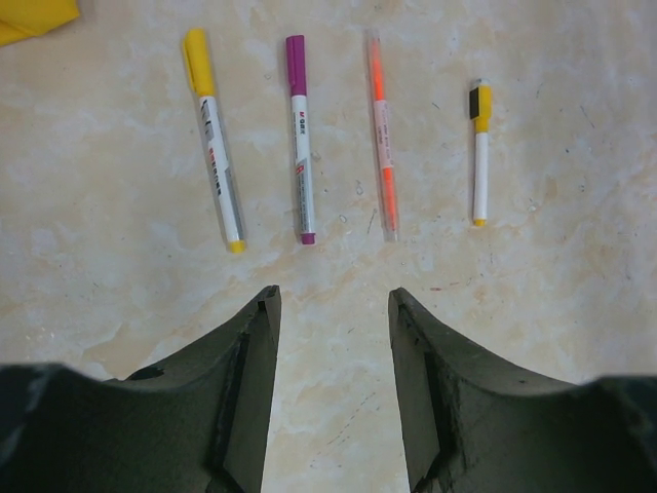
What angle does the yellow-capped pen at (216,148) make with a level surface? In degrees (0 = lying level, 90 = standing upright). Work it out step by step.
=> Ends: upper (190,28); lower (239,252)
Axis, lower to upper (right, down, forward): (-0.20, -0.98, -0.06)
Up: (0.28, 0.01, -0.96)
Result: 0 degrees.
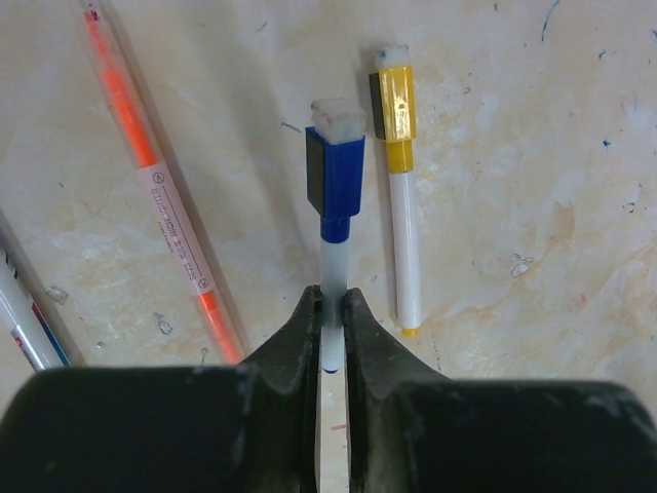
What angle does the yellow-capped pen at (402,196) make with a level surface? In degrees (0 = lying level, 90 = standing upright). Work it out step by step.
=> Ends: lower (412,336); upper (390,45)
Axis, upper to lower (right, down, forward): (0.15, 0.89, 0.44)
Up: (0.17, 0.35, -0.92)
Result: 4 degrees.
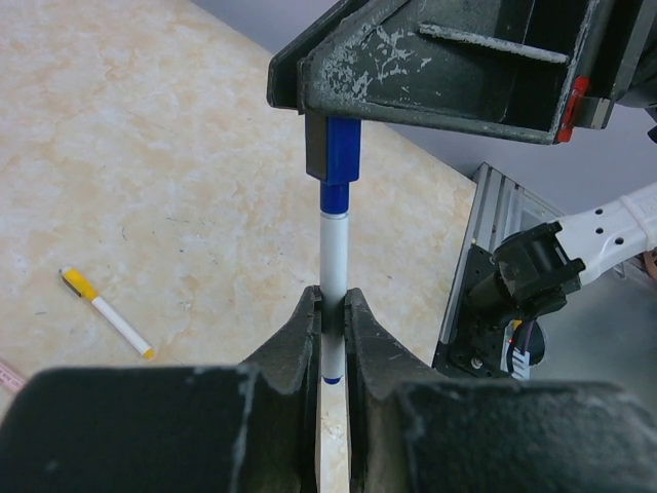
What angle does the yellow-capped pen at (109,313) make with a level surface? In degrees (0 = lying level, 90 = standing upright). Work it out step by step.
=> Ends: right (153,356); left (62,267)
Axis, left to right (right, down, forward): (0.73, 0.68, -0.06)
Up: (0.36, -0.52, -0.78)
Result: 3 degrees.
